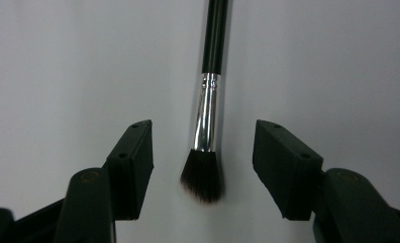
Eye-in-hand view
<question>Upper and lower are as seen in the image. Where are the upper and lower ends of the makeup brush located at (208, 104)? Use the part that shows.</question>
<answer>(218, 0) and (198, 202)</answer>
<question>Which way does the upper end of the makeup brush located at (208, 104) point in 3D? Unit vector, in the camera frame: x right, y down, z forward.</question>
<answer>[0.10, -0.99, -0.02]</answer>
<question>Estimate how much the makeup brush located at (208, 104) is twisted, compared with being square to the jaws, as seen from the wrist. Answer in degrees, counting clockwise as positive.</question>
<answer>6</answer>
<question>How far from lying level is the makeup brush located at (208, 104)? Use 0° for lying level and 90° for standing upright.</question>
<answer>1°</answer>
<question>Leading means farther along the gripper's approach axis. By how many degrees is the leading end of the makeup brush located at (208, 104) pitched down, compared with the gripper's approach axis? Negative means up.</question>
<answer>-74</answer>
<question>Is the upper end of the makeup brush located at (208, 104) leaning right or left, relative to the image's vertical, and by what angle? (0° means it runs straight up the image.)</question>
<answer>Right by 6°</answer>
